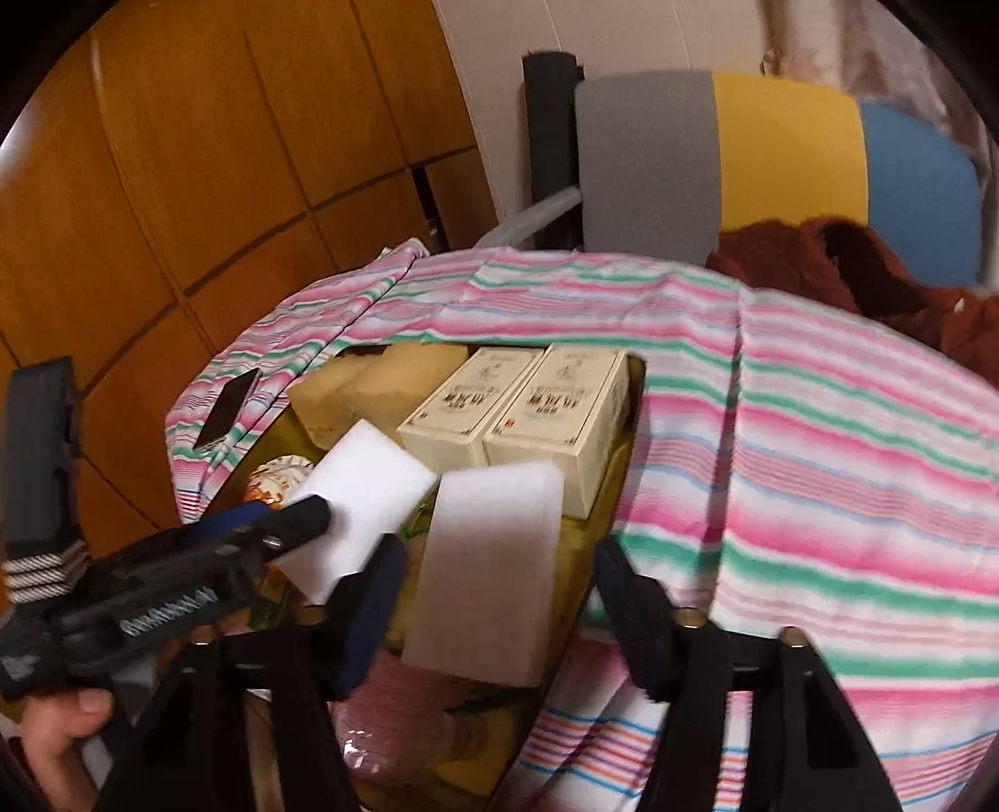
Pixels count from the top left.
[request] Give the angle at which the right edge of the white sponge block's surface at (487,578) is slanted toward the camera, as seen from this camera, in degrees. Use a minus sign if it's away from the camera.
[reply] 16
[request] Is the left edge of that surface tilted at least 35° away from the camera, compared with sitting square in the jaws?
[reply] no
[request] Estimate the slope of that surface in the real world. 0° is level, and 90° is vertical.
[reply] 8°
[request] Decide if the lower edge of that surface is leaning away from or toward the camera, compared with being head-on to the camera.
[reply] toward
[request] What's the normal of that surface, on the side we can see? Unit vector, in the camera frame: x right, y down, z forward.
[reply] x=-0.24, y=-0.63, z=-0.74
